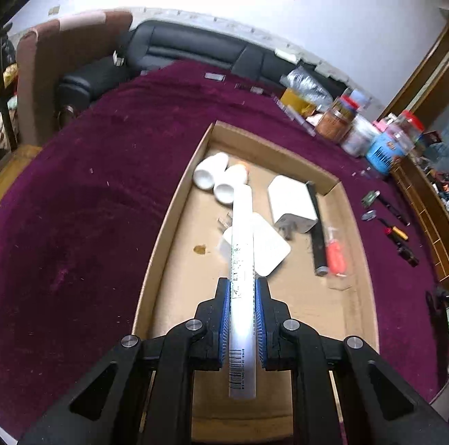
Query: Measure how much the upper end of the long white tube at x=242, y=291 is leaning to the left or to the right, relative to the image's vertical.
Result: 0 deg.
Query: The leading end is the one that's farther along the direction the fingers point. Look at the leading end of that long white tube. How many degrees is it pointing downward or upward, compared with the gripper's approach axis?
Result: 43 deg up.
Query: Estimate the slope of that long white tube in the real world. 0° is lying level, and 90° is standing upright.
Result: 3 deg.
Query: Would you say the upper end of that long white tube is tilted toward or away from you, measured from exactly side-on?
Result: Away.
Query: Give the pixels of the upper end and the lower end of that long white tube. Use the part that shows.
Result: x=241, y=182 and x=243, y=399
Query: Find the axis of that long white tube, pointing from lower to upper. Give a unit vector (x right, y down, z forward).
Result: x=0.04, y=-0.83, z=0.55
